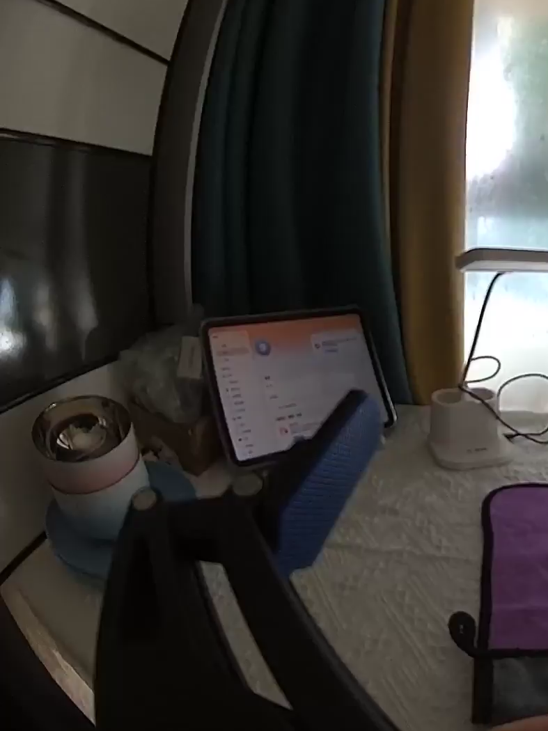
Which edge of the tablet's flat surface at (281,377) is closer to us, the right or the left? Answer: the left edge
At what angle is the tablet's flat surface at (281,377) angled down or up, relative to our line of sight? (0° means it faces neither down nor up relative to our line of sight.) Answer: up by 11°
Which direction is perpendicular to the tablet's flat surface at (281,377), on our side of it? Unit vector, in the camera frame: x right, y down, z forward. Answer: (0.26, -0.21, -0.94)
